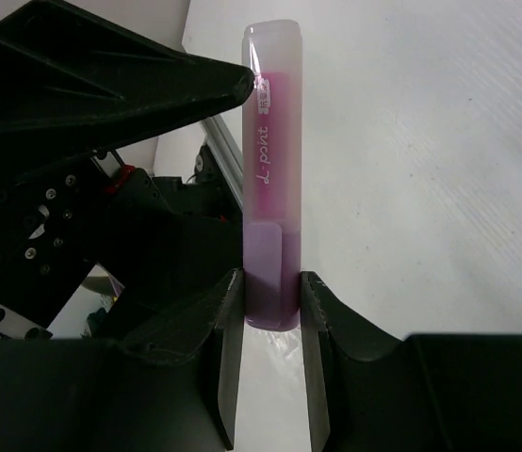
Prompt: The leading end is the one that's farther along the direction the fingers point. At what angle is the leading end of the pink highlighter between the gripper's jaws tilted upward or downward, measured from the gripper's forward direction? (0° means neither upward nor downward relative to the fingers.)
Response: 46 degrees up.

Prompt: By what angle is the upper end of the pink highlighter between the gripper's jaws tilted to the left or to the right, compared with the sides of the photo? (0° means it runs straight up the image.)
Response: 0 degrees.

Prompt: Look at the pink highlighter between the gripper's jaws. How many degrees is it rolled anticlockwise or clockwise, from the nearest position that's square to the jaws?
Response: 1 degree clockwise.

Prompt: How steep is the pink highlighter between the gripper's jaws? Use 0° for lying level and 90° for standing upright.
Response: 5 degrees.

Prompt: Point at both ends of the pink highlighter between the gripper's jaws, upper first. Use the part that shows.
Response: <272, 20> and <271, 330>

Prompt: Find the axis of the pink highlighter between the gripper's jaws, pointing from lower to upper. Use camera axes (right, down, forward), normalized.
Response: [0.00, -1.00, -0.10]

